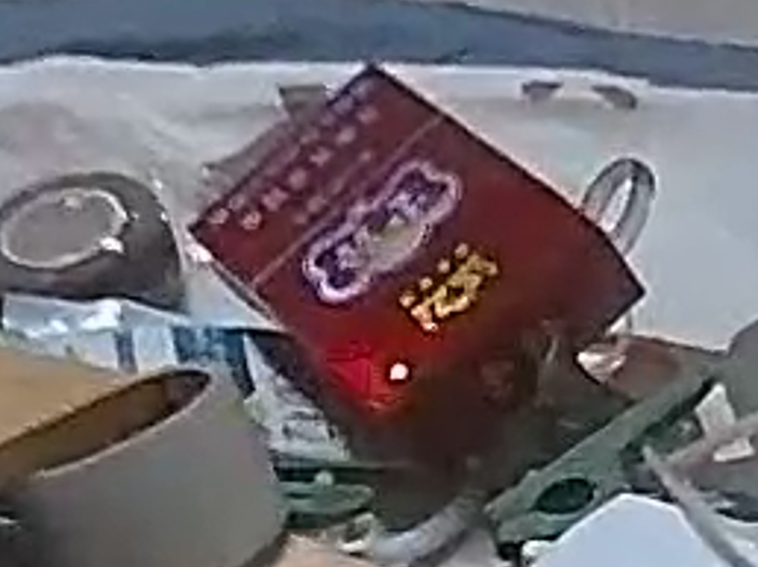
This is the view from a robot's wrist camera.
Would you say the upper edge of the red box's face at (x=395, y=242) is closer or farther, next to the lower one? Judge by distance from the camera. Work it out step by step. Normal (right, down, forward): [-0.48, -0.60, -0.64]
Result: farther
